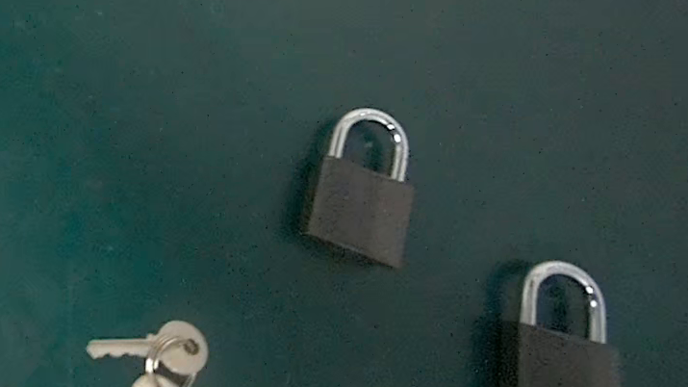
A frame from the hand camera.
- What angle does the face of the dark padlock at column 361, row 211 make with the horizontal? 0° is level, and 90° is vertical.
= 1 degree
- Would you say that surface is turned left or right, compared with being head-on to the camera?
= right
